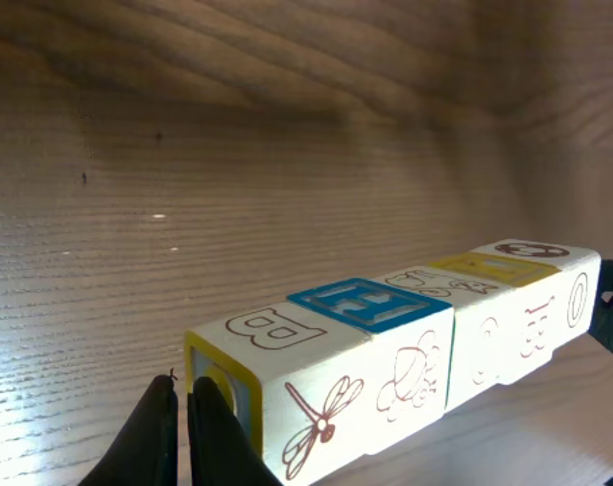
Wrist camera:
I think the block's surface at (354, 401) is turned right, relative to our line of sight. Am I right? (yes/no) Yes
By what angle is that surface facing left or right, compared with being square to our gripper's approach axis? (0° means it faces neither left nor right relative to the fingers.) Right by 31°
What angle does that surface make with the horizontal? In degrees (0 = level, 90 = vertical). 1°
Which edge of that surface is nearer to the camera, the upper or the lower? The upper edge
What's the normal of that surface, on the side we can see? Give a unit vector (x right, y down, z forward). x=0.71, y=0.15, z=-0.68
